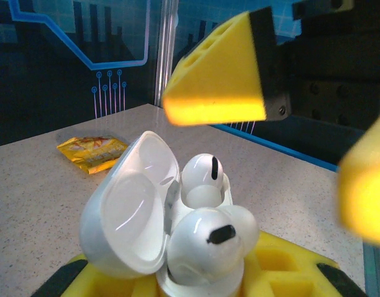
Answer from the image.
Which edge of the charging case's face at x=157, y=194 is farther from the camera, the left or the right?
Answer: The right edge.
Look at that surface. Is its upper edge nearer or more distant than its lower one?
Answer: More distant.
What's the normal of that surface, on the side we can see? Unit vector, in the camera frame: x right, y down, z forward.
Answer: [0.78, -0.57, -0.25]
